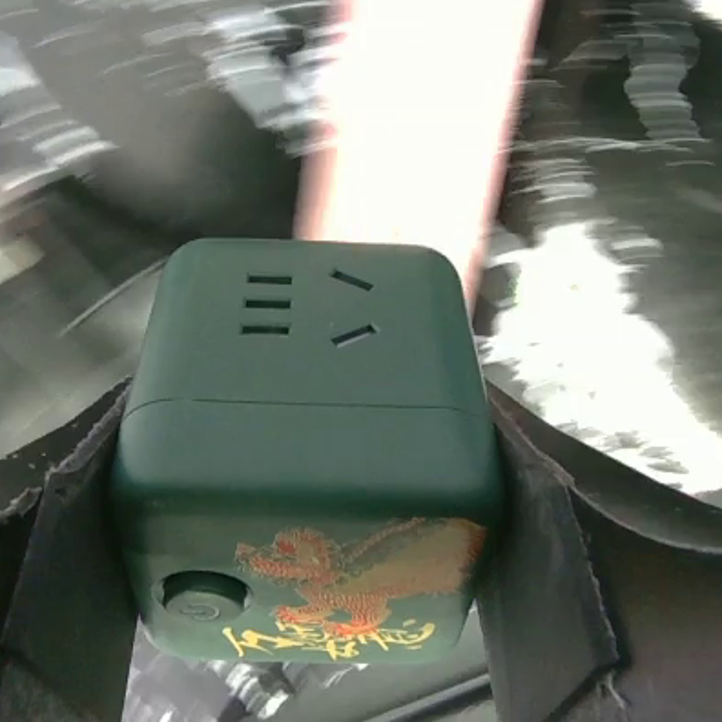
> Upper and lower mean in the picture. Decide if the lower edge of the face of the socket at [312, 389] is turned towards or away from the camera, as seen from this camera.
Towards
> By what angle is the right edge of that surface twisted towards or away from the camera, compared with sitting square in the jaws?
2 degrees away
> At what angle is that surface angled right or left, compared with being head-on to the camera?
2 degrees right
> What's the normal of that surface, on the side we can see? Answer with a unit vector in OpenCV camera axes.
(0.07, -0.68, -0.73)
